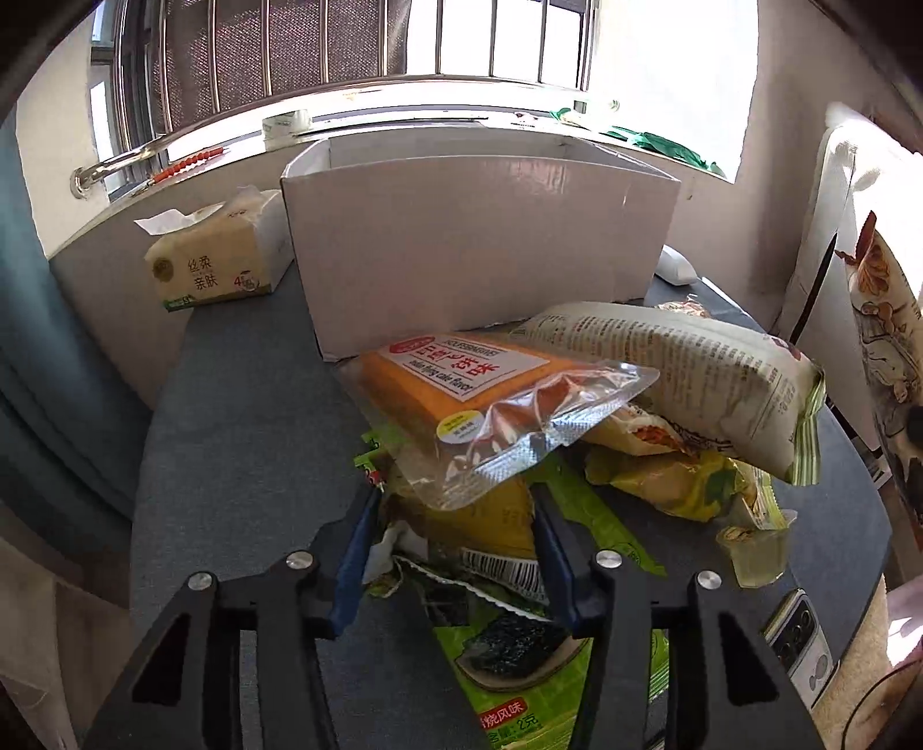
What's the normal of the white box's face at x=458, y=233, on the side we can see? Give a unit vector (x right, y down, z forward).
(0.36, 0.68, -0.64)
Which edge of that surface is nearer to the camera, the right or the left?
The left edge.
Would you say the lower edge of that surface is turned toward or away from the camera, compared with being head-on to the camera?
Away from the camera.
